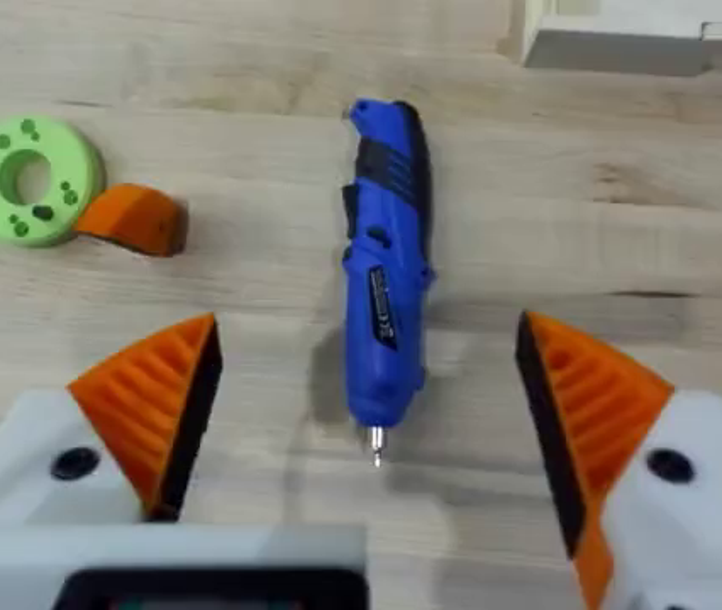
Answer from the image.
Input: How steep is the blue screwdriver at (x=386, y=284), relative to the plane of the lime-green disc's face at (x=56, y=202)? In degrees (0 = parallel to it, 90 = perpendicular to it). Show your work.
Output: Ends: upper (x=397, y=100); lower (x=375, y=466)
Axis, lower to upper (right, down, forward): x=0.06, y=-0.99, z=0.11
Other normal: x=-0.04, y=-0.06, z=-1.00
Result: 3 degrees.
